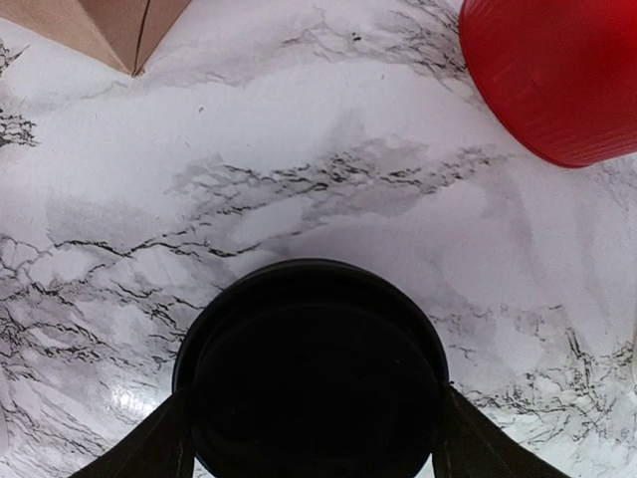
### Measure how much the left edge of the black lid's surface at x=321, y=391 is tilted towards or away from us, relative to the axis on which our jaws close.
0°

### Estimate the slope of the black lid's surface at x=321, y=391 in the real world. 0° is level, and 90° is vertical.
5°

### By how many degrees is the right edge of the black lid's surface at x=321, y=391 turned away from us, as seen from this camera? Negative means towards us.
2

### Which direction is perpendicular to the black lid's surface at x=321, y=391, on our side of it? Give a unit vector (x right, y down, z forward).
x=0.02, y=-0.07, z=-1.00

